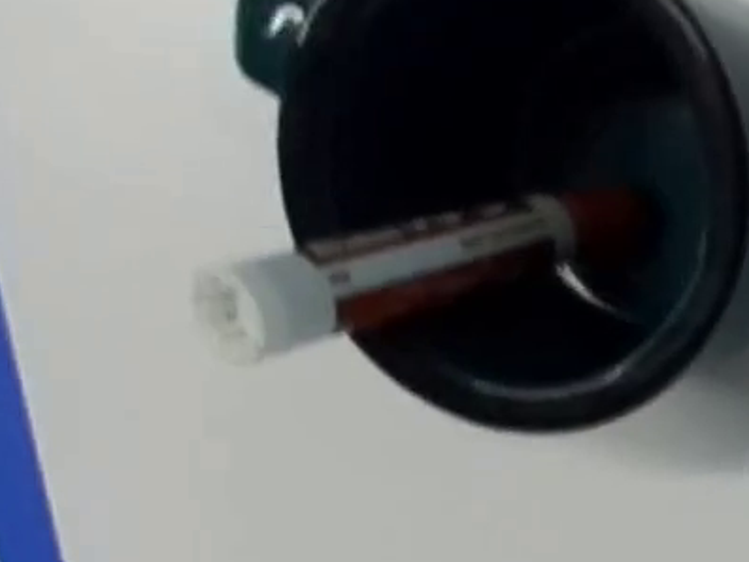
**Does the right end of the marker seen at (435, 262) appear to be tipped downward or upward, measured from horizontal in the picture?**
up

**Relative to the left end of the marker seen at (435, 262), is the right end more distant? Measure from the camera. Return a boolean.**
true

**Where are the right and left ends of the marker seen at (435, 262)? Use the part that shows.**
(649, 204) and (199, 325)

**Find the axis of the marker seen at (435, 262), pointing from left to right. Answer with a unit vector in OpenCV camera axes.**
(0.68, -0.23, 0.70)

